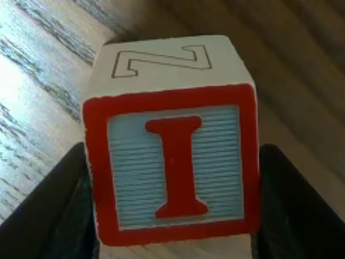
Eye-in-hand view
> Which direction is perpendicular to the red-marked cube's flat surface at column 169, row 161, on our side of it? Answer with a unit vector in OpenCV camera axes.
(0.04, 0.38, -0.93)
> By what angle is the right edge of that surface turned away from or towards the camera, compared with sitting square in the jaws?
away by 2°
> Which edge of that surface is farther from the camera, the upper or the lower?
lower
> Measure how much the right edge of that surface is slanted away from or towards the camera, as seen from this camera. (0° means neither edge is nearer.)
away by 2°
